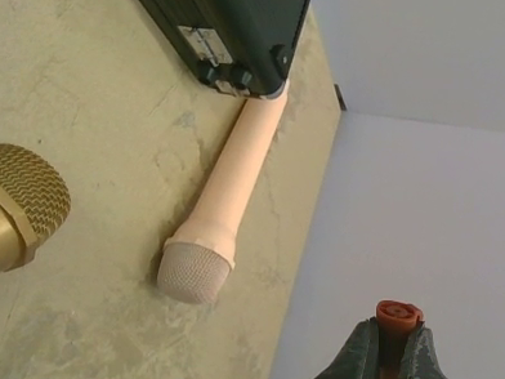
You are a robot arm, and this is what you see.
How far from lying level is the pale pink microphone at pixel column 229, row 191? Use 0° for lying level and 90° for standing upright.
4°
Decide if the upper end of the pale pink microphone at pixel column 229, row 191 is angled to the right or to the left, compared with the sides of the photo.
right
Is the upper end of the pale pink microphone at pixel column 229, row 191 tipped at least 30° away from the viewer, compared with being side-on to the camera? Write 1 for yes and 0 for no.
1
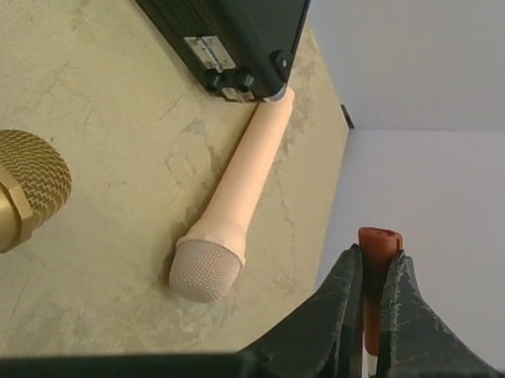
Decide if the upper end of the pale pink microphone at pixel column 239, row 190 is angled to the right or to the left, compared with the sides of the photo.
right
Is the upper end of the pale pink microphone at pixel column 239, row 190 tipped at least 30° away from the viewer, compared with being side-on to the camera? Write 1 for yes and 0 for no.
1
